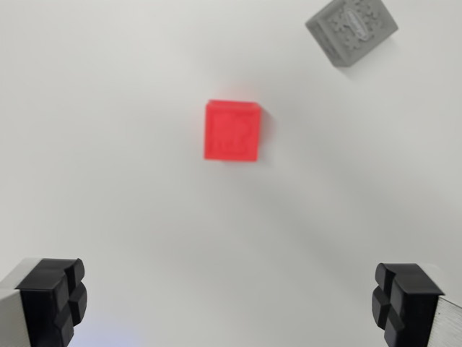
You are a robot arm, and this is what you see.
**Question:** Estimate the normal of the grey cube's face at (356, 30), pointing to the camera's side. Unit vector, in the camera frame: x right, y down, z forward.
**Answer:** x=0.00, y=0.23, z=-0.97

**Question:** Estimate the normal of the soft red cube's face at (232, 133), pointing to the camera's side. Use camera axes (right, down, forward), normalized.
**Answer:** x=-0.02, y=0.20, z=-0.98

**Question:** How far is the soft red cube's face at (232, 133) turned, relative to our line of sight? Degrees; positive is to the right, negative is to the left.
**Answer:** -1

